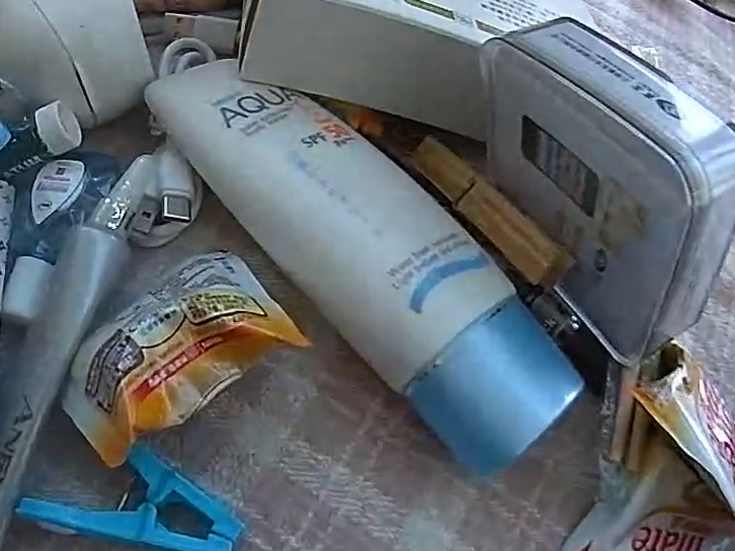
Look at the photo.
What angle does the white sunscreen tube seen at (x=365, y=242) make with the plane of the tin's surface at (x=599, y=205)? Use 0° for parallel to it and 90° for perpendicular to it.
10 degrees
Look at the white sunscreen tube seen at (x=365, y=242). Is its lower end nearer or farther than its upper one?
nearer
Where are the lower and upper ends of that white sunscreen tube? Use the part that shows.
(x=536, y=441) and (x=172, y=64)
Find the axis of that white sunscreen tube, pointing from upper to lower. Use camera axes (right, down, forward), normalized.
[0.65, 0.70, -0.29]
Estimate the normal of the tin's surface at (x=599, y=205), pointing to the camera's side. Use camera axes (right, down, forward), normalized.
[-0.86, 0.45, -0.25]
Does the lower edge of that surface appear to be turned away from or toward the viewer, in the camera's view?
away from the viewer
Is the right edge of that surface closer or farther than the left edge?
closer
